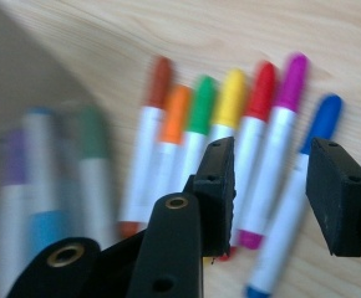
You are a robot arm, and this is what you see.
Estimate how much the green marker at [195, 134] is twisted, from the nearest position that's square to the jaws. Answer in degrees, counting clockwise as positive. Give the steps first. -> Ends: upper [209, 77]; lower [181, 192]
Axis, lower to upper (right, down, forward): (0.24, -0.95, 0.21)
Fingers: (0.22, -0.31, 0.93)
Result: 12
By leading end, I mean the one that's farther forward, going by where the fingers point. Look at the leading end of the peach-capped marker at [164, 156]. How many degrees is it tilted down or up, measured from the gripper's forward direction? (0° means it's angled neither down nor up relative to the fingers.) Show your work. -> Ends: upper [185, 86]; lower [142, 229]
Axis, lower to upper (right, down, forward): (0.26, -0.94, 0.20)
Fingers: (0.22, -0.31, 0.93)
Result: 57° up
